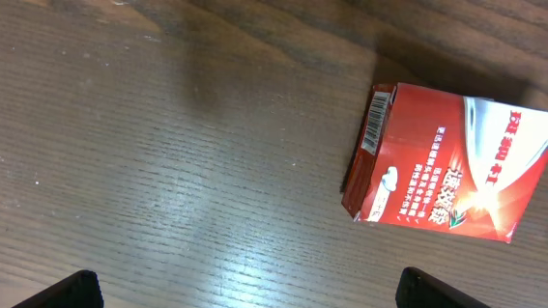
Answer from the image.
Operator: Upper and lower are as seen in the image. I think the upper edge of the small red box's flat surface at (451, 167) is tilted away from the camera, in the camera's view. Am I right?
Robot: nope
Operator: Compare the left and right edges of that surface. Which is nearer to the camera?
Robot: left
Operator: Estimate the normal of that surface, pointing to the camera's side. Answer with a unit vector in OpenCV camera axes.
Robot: (0.10, 0.20, -0.97)
